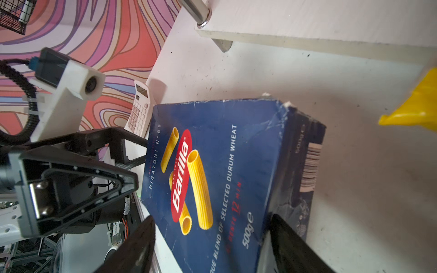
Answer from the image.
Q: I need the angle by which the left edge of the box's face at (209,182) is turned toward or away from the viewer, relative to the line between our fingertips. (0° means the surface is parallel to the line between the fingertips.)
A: away from the viewer by 51 degrees
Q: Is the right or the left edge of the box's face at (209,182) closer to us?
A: the right edge
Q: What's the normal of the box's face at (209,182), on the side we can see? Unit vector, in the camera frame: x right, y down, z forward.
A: (-0.73, -0.11, -0.67)
